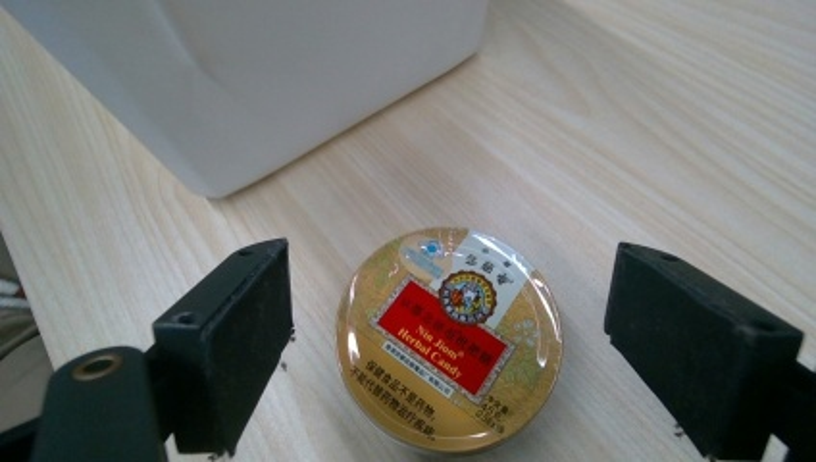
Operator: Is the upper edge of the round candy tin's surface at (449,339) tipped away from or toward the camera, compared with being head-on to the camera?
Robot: Away.
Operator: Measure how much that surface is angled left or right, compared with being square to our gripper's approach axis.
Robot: 5 degrees left.
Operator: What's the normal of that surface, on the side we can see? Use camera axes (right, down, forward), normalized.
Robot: x=-0.05, y=-0.45, z=-0.89
